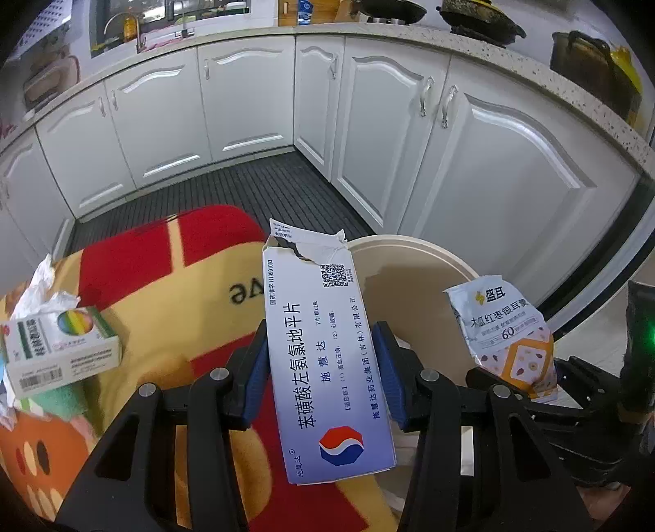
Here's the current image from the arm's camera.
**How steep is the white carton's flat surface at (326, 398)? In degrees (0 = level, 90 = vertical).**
7°

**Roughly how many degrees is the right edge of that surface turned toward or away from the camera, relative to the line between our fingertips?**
away from the camera by 7°

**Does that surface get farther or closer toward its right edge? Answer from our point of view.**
farther

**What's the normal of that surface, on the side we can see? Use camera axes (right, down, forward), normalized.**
(0.15, -0.52, -0.84)

